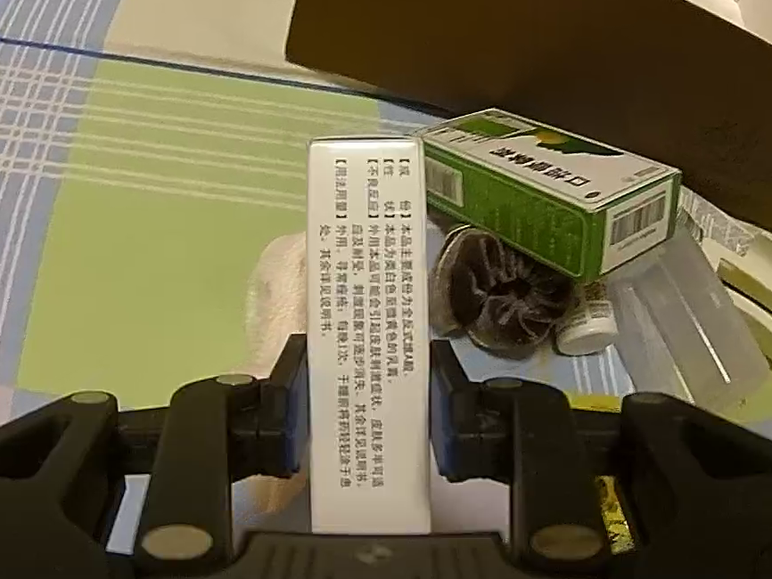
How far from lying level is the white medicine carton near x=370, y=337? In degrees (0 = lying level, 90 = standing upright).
20 deg
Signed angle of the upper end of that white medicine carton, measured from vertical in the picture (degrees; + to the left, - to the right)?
3
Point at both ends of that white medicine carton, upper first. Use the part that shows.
x=361, y=138 and x=379, y=535
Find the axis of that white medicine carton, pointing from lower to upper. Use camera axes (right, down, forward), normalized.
[-0.05, -1.00, 0.04]
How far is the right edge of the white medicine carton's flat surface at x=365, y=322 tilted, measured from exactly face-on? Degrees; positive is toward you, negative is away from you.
0
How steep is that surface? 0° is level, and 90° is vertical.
26 deg
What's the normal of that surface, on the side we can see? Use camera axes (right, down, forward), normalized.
[0.02, -0.04, -1.00]
